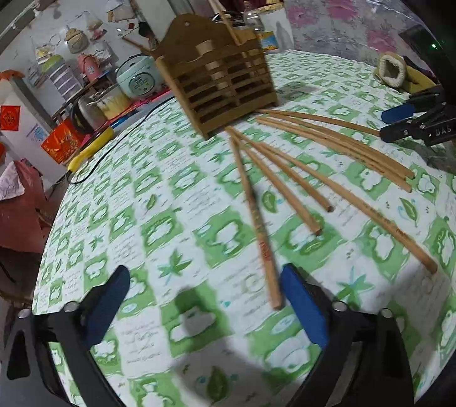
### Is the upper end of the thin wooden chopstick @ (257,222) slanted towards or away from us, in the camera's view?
Away

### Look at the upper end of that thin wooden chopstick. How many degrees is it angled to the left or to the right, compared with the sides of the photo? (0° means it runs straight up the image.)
Left by 16 degrees

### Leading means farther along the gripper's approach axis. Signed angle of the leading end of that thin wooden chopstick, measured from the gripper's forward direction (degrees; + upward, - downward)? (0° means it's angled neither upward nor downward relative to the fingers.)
33

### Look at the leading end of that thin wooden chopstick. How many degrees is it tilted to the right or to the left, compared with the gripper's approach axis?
Left by 4 degrees

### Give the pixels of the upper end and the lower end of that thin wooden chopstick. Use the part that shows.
(230,137) and (278,309)

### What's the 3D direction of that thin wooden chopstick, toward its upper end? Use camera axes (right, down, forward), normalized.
[-0.13, -0.71, 0.69]

